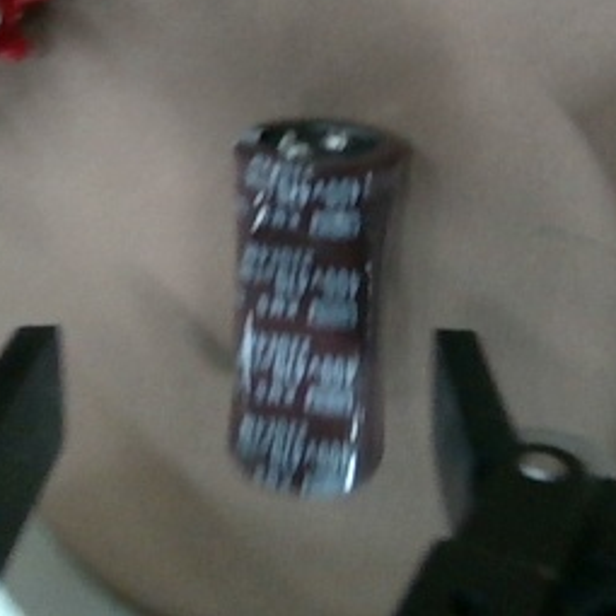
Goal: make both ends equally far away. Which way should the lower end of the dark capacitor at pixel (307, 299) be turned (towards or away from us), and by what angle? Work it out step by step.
Ends: lower (301, 496); upper (313, 118)
Axis, upper to lower (right, down, forward): x=-0.03, y=0.90, z=0.43
Result: turn it towards us by 26°

